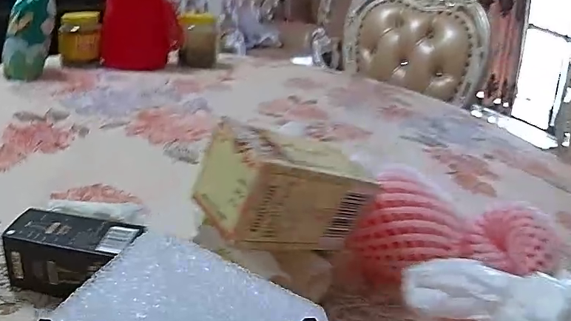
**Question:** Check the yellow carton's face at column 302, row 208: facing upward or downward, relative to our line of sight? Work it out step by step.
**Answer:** Normal (right, down, forward): (0.58, 0.42, -0.70)
Result: downward

